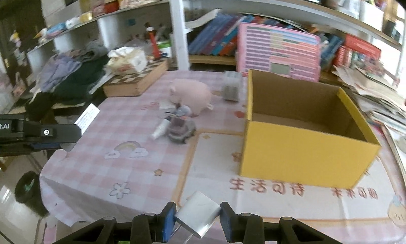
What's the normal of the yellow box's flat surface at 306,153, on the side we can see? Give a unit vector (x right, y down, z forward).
[-0.20, 0.59, -0.78]
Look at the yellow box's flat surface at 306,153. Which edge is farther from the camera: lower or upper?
The lower edge.
